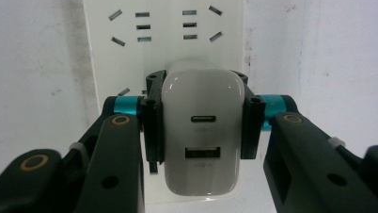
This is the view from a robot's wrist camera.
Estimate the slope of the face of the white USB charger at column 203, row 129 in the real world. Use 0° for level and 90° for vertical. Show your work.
Normal (right, down, forward): (0.05, 0.30, -0.95)
Up: (0.11, 0.25, -0.96)
Result: 4 degrees.

